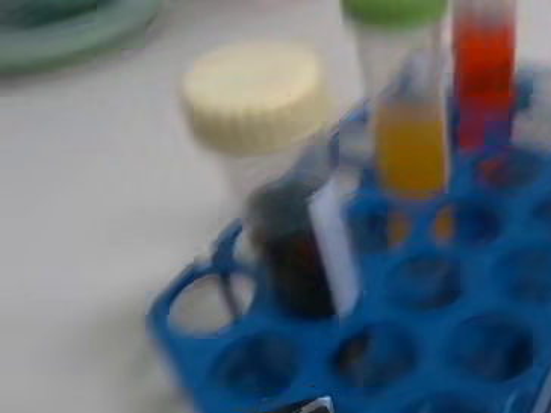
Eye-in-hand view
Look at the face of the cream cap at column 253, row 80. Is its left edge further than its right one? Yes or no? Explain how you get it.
Normal (right, down, forward): x=-0.20, y=-0.75, z=-0.64
Result: yes

